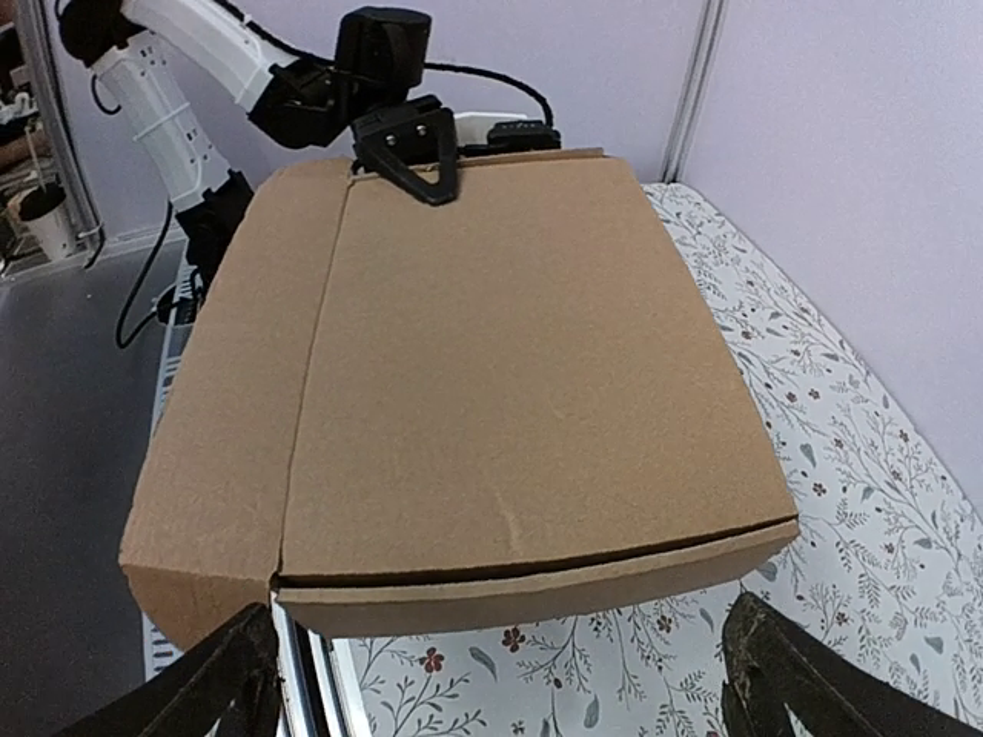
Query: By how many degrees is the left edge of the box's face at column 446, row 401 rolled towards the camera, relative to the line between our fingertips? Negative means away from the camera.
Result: 3
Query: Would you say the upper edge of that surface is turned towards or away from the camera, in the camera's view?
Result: Away from the camera.
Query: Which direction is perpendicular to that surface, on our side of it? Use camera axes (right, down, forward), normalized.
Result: x=0.02, y=-0.64, z=-0.76
